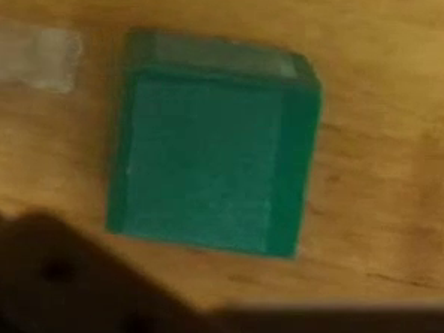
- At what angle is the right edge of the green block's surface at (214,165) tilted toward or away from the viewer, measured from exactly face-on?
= 2 degrees away from the viewer.
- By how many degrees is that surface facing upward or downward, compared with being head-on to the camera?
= 19 degrees downward.
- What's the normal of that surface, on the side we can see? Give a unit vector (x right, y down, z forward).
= x=0.04, y=0.32, z=-0.95
